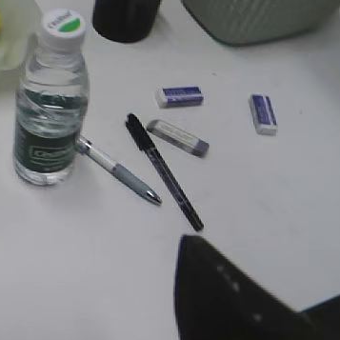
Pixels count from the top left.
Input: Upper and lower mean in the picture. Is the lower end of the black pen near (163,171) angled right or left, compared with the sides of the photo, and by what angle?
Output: 33 deg right
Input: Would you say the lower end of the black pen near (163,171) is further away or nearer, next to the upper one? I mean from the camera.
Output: Nearer
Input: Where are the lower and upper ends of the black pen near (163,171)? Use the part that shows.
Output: (201,229) and (127,115)
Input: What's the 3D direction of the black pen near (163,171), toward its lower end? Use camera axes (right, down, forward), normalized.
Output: x=0.50, y=0.78, z=-0.37
